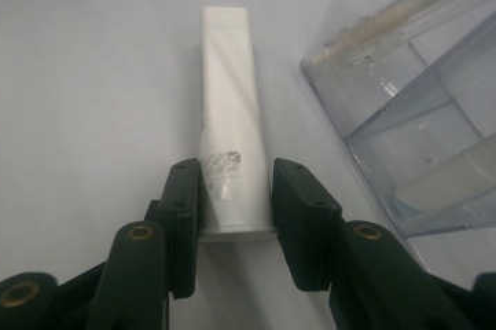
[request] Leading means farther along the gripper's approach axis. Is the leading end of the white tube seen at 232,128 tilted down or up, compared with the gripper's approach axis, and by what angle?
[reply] Up by 49°
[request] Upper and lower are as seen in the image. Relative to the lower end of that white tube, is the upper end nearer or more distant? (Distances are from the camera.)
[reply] More distant
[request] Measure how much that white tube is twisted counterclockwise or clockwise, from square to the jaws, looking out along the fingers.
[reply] Counterclockwise by 2°
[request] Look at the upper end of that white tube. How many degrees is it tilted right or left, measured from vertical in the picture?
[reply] Left by 4°
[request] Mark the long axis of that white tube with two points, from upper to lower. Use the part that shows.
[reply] 223,5 and 240,241
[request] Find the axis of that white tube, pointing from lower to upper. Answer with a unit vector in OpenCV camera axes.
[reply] (-0.08, -0.92, 0.38)
